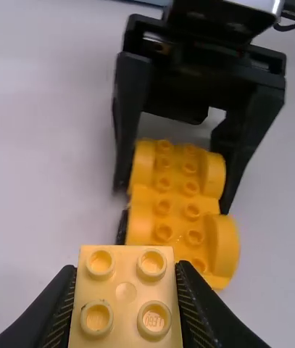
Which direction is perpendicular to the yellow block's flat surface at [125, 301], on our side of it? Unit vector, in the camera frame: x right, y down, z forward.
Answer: (0.10, -0.59, -0.80)
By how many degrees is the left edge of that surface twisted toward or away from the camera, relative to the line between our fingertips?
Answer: 2 degrees toward
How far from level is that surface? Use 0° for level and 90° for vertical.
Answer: 8 degrees
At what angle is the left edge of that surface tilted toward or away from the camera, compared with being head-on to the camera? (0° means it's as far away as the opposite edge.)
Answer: 2 degrees toward
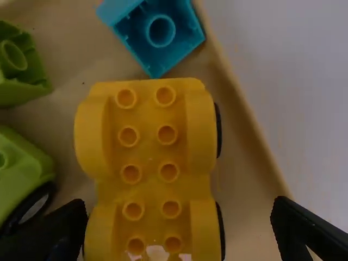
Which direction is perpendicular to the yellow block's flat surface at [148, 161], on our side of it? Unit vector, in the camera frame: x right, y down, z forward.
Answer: (-0.01, 0.01, -1.00)
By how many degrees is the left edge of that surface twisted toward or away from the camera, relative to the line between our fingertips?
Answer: 1 degree toward
